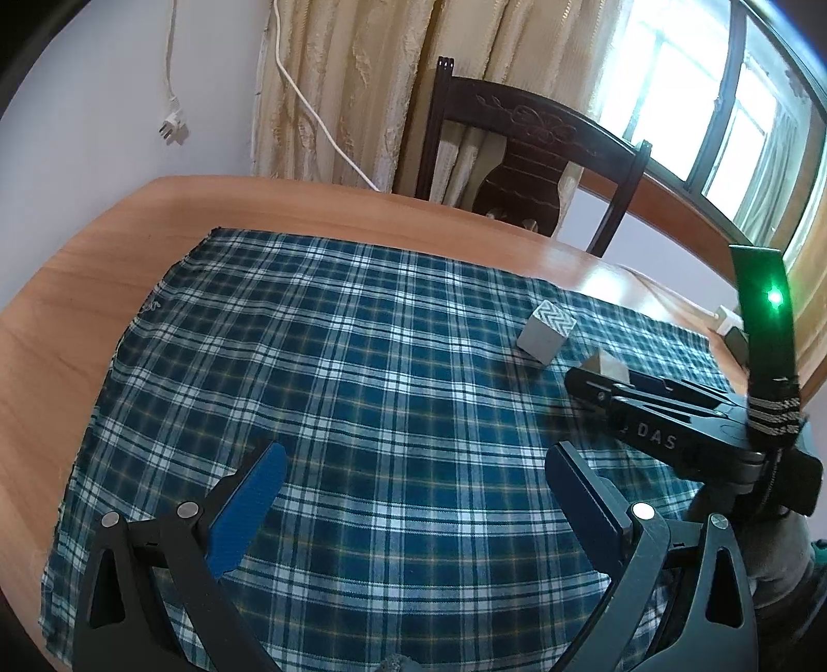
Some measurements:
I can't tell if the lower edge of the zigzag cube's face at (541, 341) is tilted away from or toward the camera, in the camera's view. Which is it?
Away.

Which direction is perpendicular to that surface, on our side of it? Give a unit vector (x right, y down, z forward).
[-0.60, 0.46, -0.65]

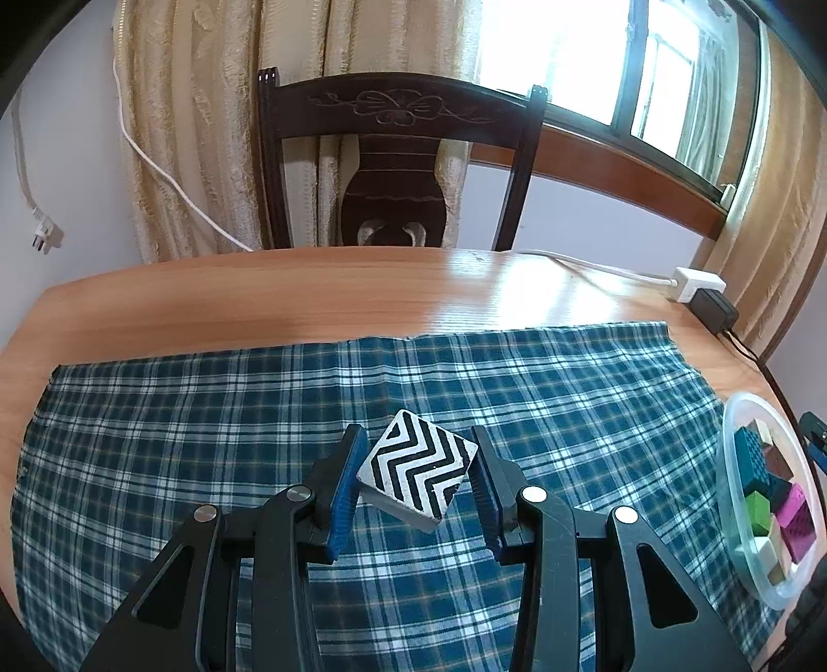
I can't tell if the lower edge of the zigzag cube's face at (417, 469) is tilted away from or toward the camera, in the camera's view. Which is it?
Toward.

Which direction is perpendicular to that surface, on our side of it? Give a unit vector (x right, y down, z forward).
[0.08, -0.81, -0.58]

